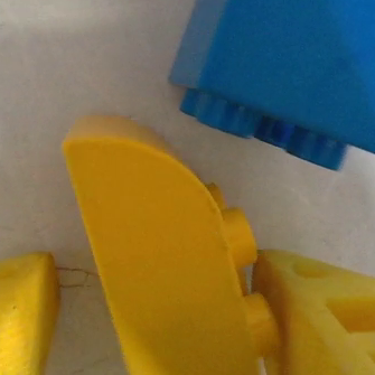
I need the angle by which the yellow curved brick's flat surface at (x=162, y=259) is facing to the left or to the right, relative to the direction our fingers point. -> 3° left
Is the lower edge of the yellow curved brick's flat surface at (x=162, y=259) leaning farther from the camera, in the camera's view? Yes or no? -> Yes
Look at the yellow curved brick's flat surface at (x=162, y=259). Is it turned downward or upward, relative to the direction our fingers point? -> Up
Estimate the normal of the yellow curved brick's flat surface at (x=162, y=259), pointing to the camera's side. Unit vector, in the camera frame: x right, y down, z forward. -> x=0.04, y=0.31, z=-0.95
